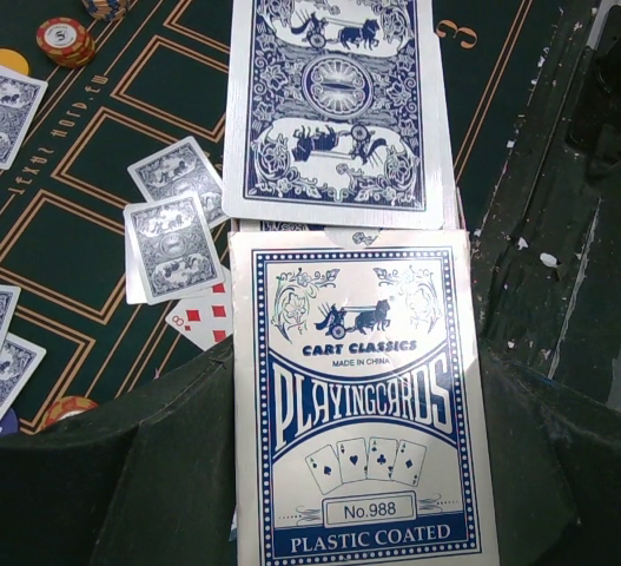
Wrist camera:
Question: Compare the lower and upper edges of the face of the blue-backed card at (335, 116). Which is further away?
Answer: Upper

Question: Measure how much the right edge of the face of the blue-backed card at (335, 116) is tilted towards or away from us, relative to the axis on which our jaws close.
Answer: Away by 8°

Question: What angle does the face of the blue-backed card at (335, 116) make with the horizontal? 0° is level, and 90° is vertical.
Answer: 4°

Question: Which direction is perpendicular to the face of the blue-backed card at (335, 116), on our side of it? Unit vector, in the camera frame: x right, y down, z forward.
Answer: [0.02, -0.20, -0.98]

